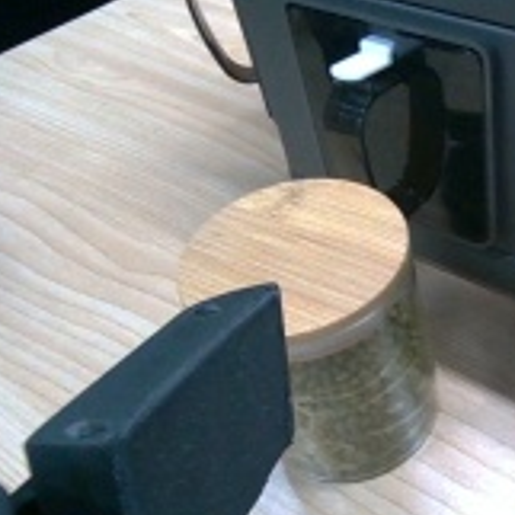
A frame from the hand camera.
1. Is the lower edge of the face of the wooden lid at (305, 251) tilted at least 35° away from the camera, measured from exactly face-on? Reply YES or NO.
NO
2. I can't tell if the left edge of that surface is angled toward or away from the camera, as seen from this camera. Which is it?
away
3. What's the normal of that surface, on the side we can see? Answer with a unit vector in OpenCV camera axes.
[-0.29, -0.71, -0.64]
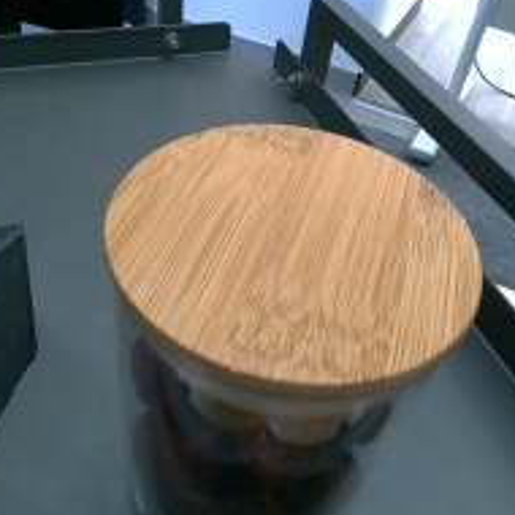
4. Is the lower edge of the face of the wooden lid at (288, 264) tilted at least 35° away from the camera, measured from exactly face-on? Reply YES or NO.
NO
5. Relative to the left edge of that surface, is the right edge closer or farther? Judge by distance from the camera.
farther
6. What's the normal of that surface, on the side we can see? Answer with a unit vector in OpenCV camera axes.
[0.12, -0.71, -0.70]
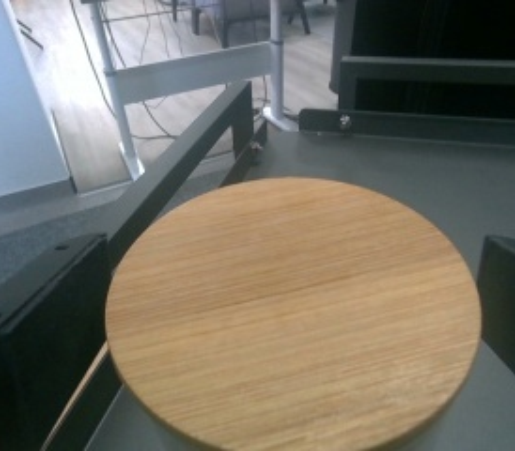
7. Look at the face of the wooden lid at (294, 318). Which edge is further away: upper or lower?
upper
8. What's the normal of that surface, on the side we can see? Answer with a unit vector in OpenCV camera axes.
[-0.05, -0.78, -0.62]
